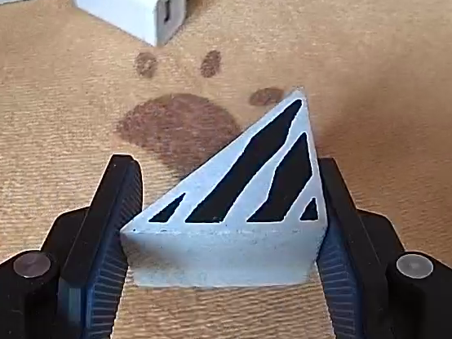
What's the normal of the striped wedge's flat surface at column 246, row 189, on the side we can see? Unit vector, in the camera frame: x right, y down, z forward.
[0.04, -0.51, -0.86]
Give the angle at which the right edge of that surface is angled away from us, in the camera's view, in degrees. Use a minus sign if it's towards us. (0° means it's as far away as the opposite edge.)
5
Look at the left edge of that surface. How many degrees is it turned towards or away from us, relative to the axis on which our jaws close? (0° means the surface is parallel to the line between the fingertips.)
1 degree towards
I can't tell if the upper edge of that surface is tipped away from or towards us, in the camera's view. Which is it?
Away
